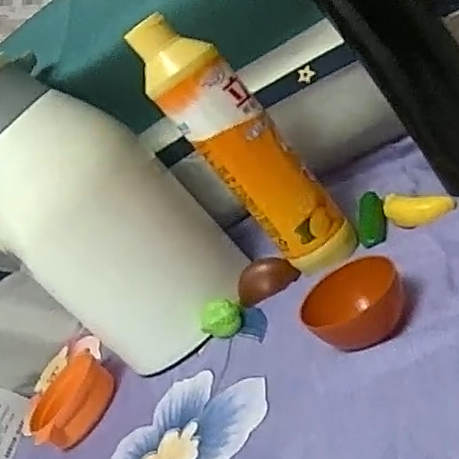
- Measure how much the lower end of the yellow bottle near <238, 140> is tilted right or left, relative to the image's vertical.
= 39° right
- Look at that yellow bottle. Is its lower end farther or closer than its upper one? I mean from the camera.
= Farther
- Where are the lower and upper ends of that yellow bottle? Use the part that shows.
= <336, 264> and <138, 24>
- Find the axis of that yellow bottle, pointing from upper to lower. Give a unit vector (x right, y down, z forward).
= x=0.62, y=0.74, z=0.26
